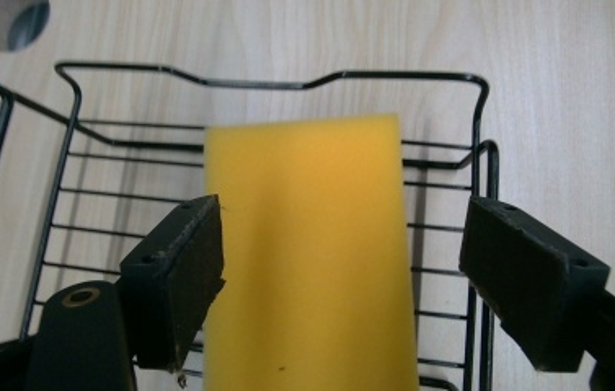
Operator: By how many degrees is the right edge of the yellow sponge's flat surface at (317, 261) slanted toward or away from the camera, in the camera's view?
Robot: Toward the camera by 5 degrees.
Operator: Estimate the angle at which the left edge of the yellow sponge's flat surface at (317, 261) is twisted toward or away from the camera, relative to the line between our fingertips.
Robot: Away from the camera by 6 degrees.
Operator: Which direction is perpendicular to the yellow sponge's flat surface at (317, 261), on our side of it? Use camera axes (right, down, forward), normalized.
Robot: [-0.11, -0.14, -0.98]
